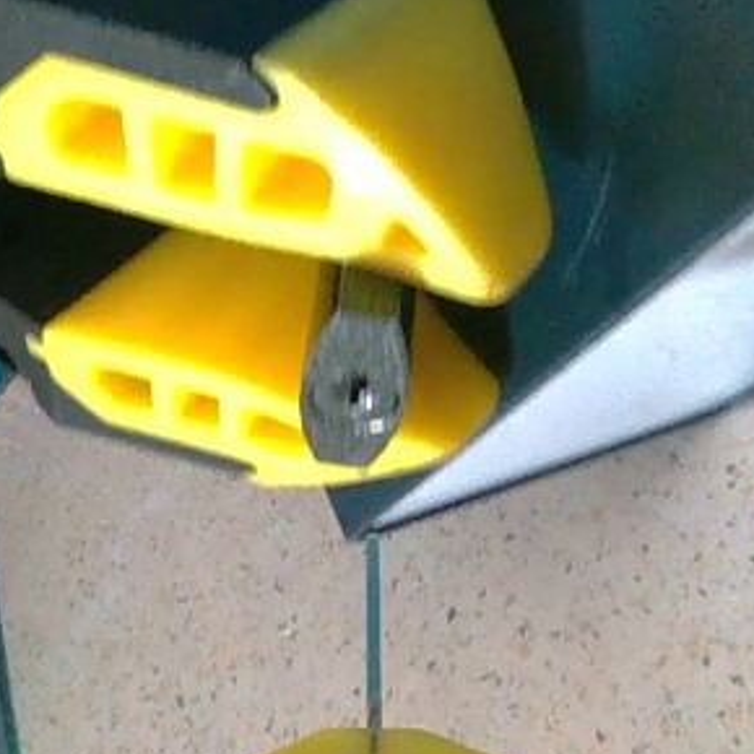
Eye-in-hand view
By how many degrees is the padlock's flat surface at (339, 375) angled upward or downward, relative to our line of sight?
44° down.
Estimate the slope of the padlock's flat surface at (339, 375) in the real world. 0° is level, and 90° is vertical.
80°.
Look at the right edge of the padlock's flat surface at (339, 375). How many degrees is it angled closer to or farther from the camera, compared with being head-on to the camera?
9° closer.
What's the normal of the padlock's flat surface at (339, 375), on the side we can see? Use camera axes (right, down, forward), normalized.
x=-0.09, y=0.69, z=-0.72
